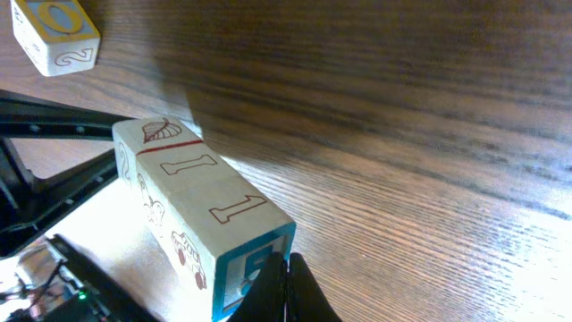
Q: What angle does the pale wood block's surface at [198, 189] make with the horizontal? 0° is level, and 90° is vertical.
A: 88 degrees.
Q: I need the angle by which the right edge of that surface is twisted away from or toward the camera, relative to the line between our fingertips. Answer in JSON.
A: {"direction": "away", "degrees": 7}
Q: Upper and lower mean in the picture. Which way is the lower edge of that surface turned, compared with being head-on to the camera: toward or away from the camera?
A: Toward.
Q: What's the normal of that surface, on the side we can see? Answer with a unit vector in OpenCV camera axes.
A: x=0.13, y=-0.84, z=-0.53
